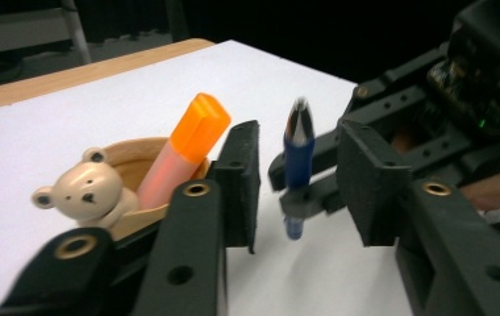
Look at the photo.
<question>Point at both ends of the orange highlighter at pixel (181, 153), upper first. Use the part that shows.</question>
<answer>(218, 101) and (141, 209)</answer>
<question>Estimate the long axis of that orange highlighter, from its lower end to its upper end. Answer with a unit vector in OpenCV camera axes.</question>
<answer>[0.59, -0.71, -0.40]</answer>
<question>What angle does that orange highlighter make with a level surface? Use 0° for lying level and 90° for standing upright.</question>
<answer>57°</answer>
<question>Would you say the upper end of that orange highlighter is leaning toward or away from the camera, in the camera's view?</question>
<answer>toward the camera</answer>
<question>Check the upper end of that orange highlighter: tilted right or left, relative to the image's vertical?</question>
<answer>right</answer>
